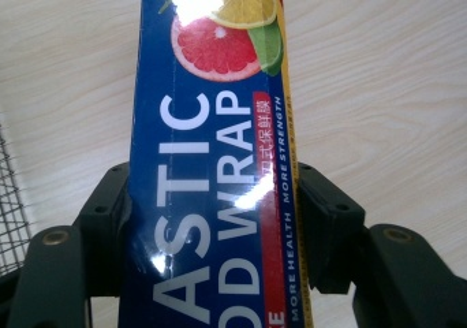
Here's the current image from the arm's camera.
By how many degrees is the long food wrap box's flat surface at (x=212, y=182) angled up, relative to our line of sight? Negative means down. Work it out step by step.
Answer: Normal (right, down, forward): (0.10, -0.29, -0.95)
Result: 13
